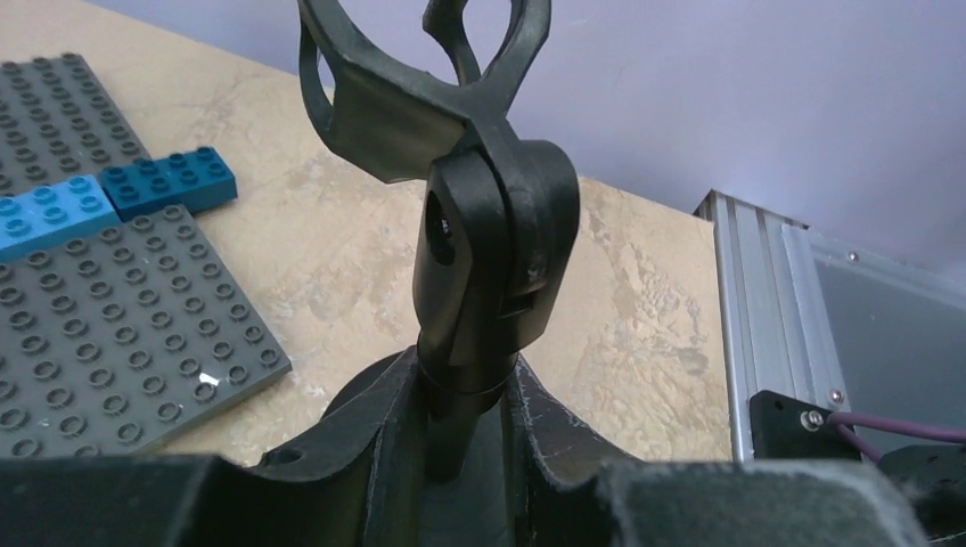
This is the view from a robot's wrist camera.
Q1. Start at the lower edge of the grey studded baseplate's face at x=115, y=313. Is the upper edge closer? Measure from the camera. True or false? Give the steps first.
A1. Normal (right, down, forward): x=0.21, y=-0.58, z=-0.78
Result: false

